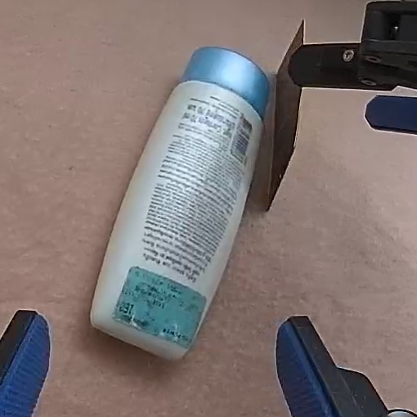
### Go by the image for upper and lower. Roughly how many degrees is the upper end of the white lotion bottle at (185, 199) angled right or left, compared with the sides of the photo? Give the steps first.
Ends: upper (235, 52); lower (133, 347)
Result: 19° right

